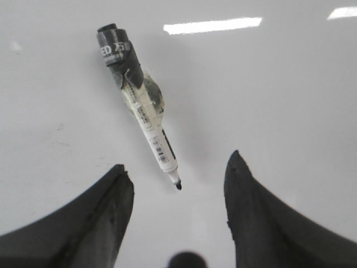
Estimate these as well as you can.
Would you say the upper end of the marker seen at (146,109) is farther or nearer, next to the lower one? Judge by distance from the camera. nearer
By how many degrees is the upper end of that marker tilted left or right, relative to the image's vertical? left by 24 degrees
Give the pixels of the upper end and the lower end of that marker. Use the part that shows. (108,24) and (180,189)
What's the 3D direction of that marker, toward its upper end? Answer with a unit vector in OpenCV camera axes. [-0.32, -0.82, -0.47]
